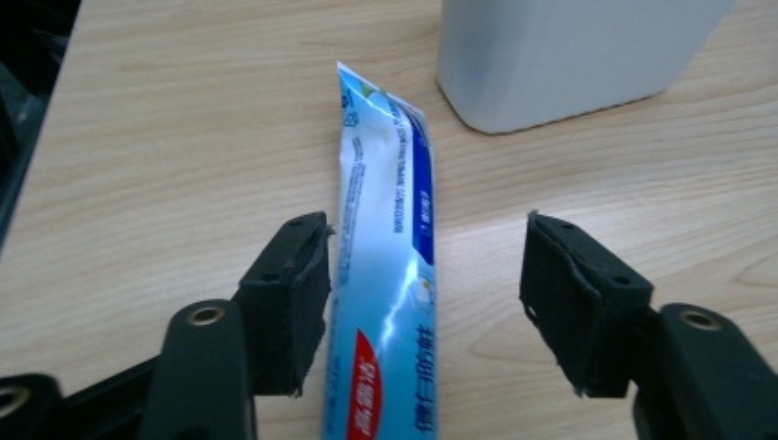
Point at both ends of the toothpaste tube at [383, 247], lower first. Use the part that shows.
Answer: [382, 439] and [385, 65]
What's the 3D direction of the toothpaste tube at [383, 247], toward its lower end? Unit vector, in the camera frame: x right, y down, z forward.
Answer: (0.00, 0.82, -0.57)
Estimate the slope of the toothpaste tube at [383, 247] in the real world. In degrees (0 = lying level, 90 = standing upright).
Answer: 2°
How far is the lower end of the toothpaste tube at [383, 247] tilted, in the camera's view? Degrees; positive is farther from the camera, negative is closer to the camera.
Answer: -38
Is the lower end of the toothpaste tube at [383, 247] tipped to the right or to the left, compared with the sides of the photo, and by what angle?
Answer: 0°
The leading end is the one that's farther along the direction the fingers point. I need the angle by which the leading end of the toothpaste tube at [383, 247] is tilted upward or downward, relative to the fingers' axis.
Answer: upward by 38°
